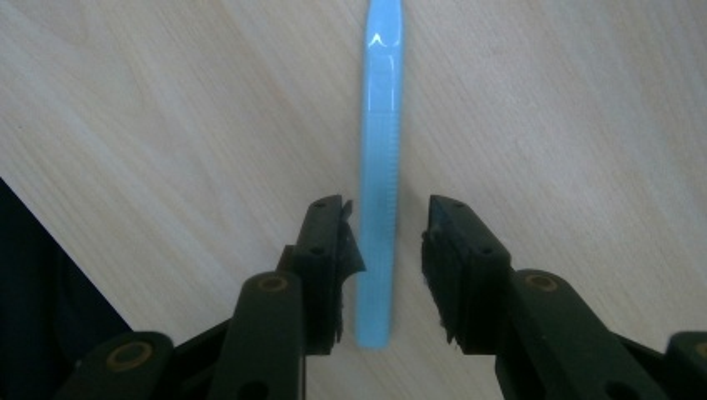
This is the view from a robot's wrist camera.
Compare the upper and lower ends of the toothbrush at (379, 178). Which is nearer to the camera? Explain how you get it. Ends: lower (372, 347); upper (385, 0)
Axis, upper to lower (right, down, forward): [-0.02, 0.98, 0.20]
Result: The upper end
